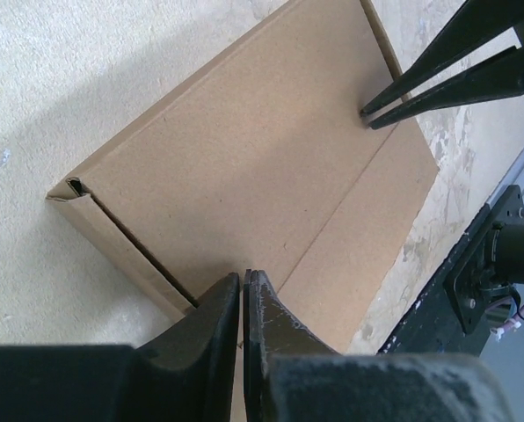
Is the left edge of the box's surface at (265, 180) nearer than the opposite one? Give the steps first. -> Normal (right, down, forward): (0.60, -0.03, -0.80)
Result: yes
